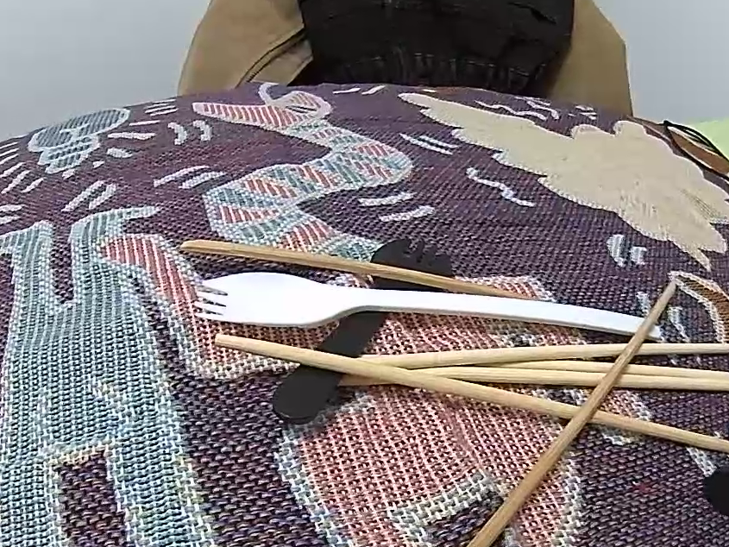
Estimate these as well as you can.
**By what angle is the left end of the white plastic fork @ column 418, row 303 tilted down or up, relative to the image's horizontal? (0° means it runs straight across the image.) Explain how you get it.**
Ends: left column 196, row 301; right column 640, row 322
Result: 3 degrees up

